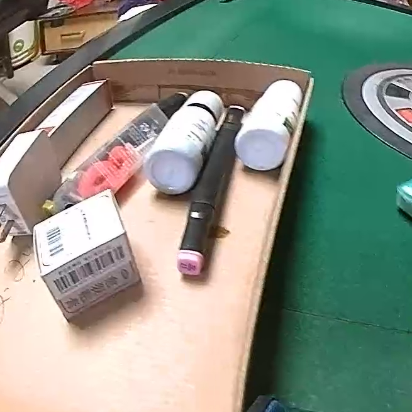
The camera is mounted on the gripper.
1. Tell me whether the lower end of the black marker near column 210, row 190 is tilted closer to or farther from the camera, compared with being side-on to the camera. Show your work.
Ends: lower column 189, row 275; upper column 238, row 106
Axis, upper to lower (right, down, forward): x=-0.19, y=0.70, z=-0.68
Result: closer to the camera
